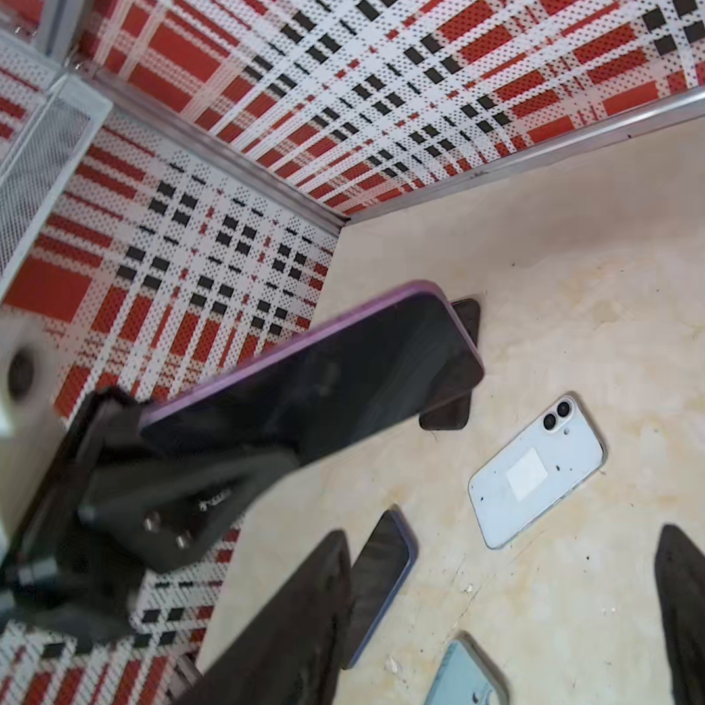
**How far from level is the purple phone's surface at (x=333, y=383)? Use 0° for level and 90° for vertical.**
79 degrees

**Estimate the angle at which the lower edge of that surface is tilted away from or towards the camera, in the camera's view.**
away from the camera by 45 degrees

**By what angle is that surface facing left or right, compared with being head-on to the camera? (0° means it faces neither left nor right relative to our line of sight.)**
left by 5 degrees

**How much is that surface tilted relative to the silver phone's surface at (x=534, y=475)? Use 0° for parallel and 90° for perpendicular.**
80 degrees

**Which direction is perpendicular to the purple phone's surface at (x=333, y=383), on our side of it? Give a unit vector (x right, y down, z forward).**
[-0.04, 0.66, -0.75]

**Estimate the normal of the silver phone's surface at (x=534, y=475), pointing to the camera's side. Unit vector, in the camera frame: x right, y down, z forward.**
[-0.82, -0.33, -0.47]

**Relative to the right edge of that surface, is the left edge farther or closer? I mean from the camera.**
farther

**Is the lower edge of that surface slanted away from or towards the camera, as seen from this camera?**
towards the camera

